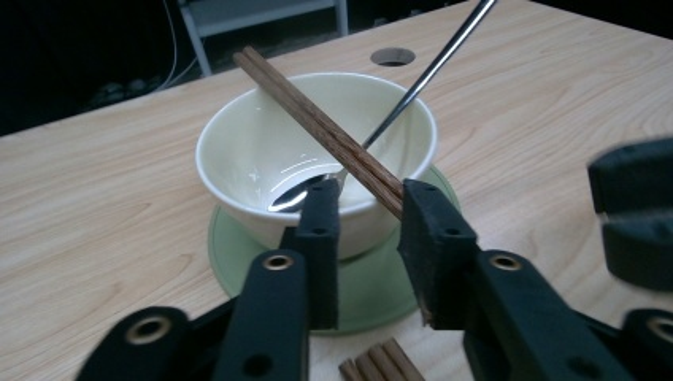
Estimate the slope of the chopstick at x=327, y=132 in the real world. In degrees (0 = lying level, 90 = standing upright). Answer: 1°
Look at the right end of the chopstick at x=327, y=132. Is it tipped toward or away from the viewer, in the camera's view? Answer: toward
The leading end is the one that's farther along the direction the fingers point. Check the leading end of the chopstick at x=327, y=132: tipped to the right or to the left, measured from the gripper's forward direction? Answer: left
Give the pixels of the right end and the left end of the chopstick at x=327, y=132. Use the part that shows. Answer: x=410, y=208 and x=238, y=50
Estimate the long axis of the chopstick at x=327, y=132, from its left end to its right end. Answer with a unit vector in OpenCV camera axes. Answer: [0.54, 0.58, -0.61]
